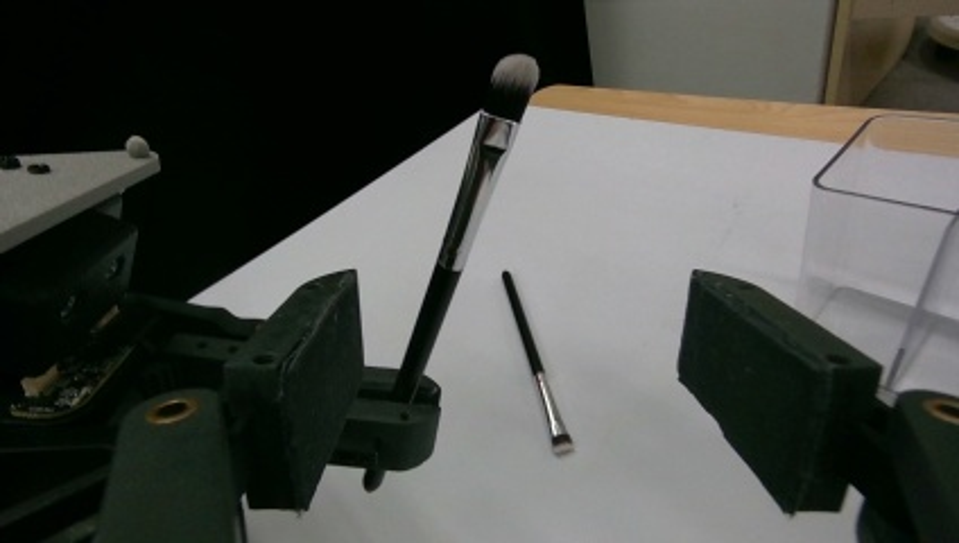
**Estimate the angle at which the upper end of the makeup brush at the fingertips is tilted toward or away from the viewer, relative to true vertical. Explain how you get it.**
Ends: upper (524, 54); lower (400, 401)
Axis, lower to upper (right, down, forward): x=0.32, y=-0.82, z=-0.48
Up: x=-0.29, y=-0.74, z=-0.61
Result: 2° toward

